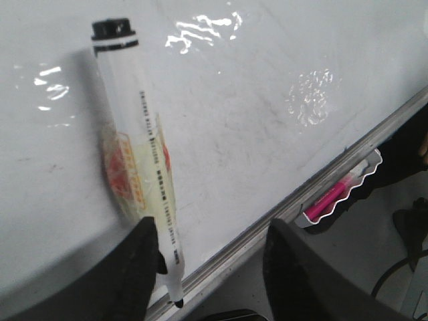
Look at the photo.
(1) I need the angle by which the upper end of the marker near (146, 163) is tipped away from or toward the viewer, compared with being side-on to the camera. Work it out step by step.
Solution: Ends: upper (108, 19); lower (183, 306)
Axis, lower to upper (right, down, forward): (-0.15, -0.89, -0.44)
Result: Toward by 29°
